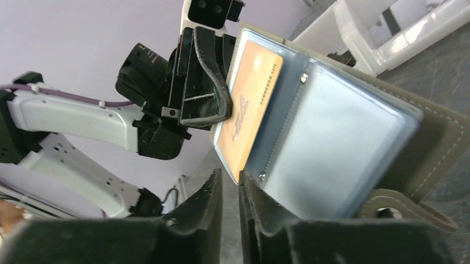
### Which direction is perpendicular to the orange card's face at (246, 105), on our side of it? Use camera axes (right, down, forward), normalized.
[-0.91, -0.11, -0.41]

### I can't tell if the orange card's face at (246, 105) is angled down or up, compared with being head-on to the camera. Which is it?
Up

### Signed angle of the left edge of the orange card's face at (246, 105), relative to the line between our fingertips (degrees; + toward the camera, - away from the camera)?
-65

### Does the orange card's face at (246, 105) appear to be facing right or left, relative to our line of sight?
Left

